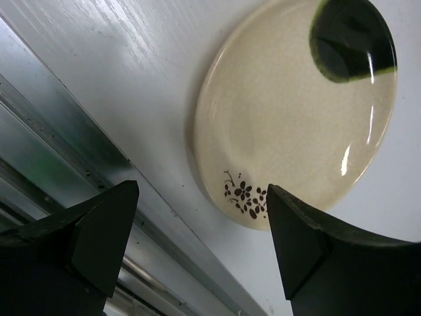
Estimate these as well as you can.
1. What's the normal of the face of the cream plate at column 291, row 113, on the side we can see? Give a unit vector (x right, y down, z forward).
(0.36, 0.36, -0.86)
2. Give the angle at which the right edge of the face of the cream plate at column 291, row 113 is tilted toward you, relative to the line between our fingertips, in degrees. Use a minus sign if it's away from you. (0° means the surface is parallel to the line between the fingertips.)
-21
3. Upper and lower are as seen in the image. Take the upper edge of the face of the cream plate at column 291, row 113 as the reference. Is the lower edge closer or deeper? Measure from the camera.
Deeper
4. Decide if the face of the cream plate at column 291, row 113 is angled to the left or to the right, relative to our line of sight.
Right
